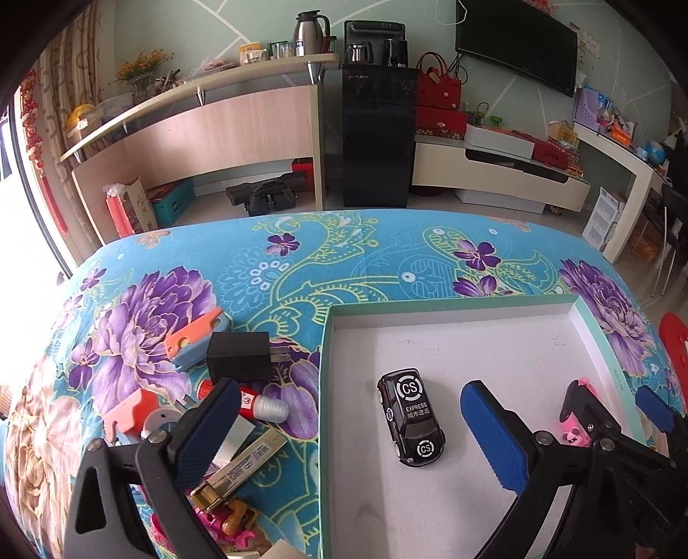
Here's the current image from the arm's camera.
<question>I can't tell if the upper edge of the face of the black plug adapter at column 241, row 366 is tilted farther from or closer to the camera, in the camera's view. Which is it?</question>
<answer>closer</answer>
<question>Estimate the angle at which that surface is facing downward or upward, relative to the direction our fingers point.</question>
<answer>down by 1°</answer>
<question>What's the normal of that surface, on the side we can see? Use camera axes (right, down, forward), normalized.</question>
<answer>(0.37, 0.18, -0.91)</answer>
